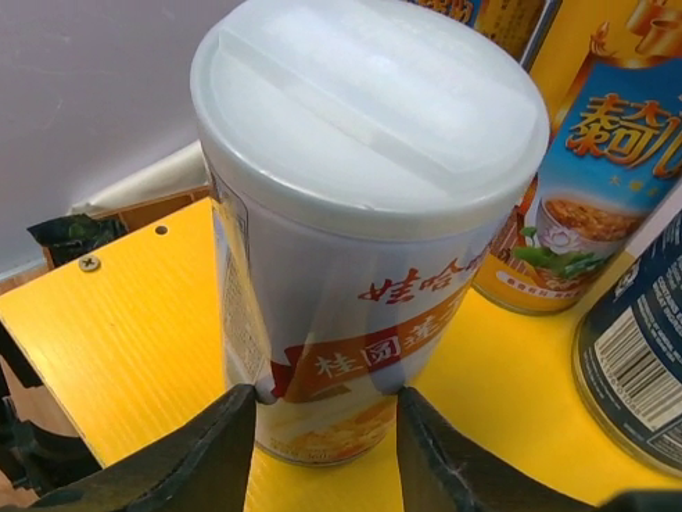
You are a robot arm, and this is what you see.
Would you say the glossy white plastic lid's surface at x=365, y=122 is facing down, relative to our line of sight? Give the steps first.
Normal (right, down, forward): x=0.11, y=-0.60, z=-0.80
Result: No
